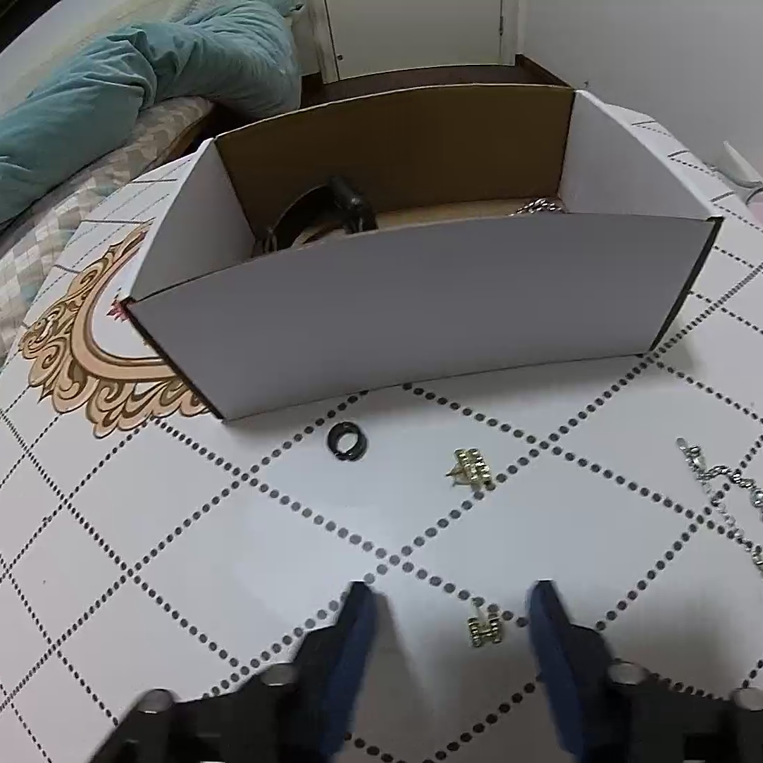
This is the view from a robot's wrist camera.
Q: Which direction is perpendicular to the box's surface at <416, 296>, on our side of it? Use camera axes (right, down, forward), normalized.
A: [0.10, 0.82, -0.56]
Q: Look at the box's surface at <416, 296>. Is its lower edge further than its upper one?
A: yep
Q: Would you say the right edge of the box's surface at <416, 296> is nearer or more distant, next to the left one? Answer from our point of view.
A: more distant
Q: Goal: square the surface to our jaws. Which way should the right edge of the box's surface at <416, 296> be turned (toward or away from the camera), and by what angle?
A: turn it toward the camera by 10 deg
